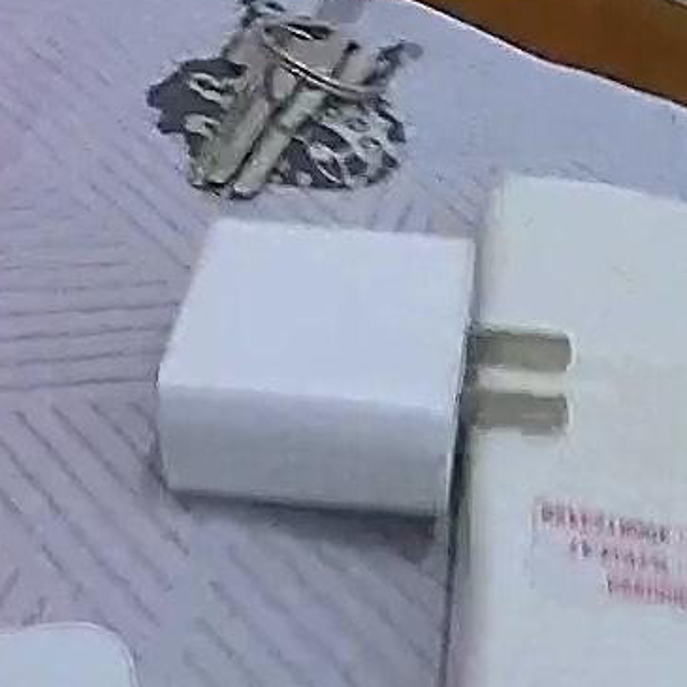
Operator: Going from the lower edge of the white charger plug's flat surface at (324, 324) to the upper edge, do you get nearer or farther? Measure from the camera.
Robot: farther
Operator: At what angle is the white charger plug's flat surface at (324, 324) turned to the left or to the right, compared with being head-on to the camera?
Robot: 7 degrees right
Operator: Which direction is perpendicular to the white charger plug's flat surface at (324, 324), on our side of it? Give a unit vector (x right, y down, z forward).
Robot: [0.09, -0.72, -0.69]
